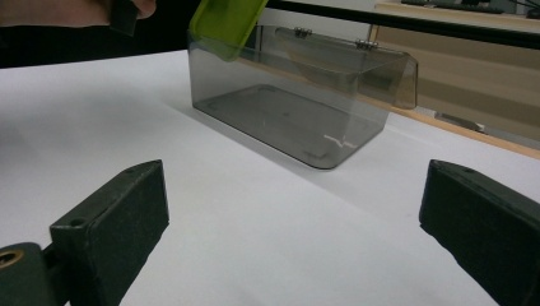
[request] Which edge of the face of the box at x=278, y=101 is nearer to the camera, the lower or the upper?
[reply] Upper.
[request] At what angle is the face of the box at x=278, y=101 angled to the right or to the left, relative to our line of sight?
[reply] Left by 40°.
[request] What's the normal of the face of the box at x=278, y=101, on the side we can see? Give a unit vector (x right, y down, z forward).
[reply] [-0.65, 0.36, -0.67]
